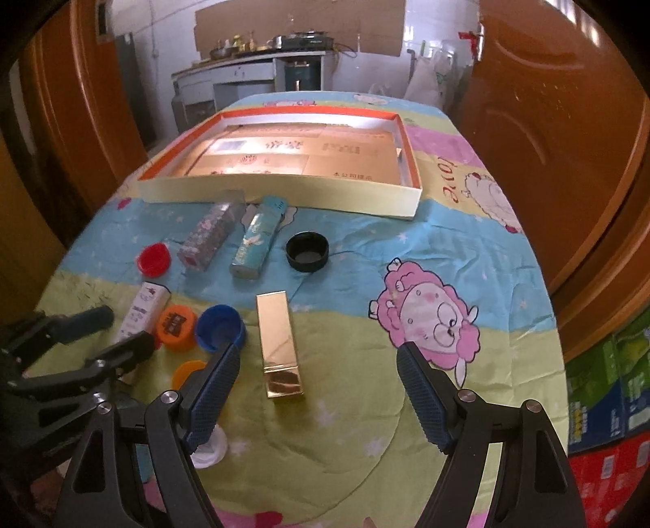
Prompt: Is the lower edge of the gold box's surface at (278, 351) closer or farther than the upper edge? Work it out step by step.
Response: Normal (right, down, forward): x=0.04, y=-0.60, z=-0.80
Result: closer

